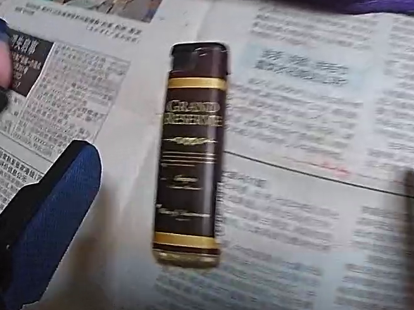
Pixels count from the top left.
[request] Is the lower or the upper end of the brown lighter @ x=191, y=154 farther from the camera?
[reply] upper
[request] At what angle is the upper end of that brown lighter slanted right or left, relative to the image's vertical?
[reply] right by 6 deg
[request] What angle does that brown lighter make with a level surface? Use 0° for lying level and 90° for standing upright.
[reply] 1 deg
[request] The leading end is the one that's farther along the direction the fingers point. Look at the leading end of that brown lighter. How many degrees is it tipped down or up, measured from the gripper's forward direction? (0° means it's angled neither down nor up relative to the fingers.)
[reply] up by 45 deg
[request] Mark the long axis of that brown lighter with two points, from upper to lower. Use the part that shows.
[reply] x=204, y=40 and x=182, y=267
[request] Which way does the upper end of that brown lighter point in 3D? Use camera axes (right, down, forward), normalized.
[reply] x=0.09, y=-0.97, z=0.21
